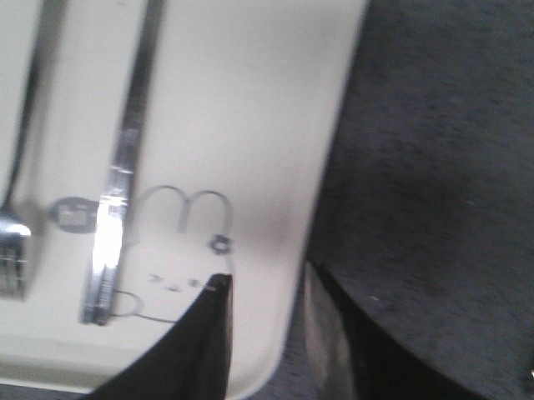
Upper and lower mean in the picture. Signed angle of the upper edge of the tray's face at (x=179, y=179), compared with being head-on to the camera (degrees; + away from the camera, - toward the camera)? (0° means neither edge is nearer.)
-4
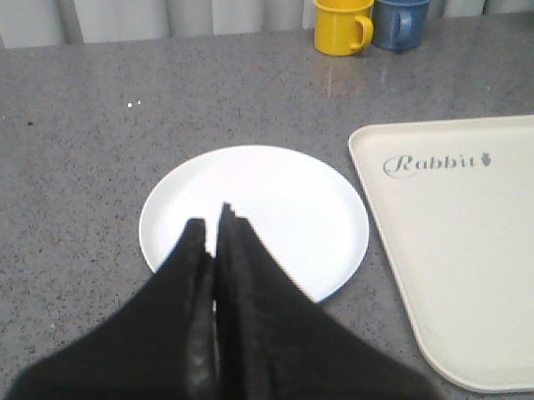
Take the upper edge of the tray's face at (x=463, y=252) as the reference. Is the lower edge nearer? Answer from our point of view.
Yep.
